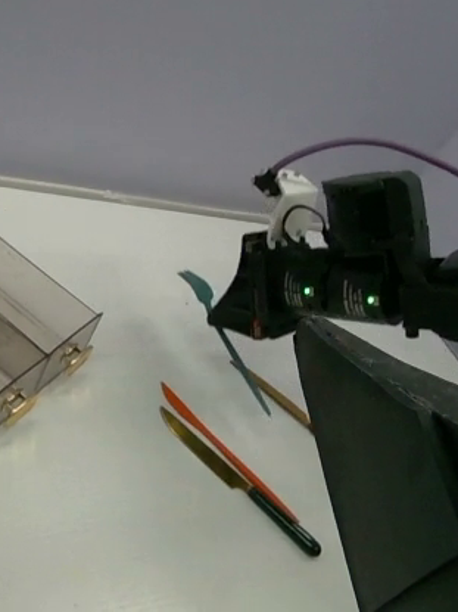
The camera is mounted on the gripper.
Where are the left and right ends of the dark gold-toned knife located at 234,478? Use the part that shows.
158,411 and 320,552

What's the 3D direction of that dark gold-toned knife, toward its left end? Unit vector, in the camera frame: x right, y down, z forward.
x=-0.78, y=-0.60, z=0.14

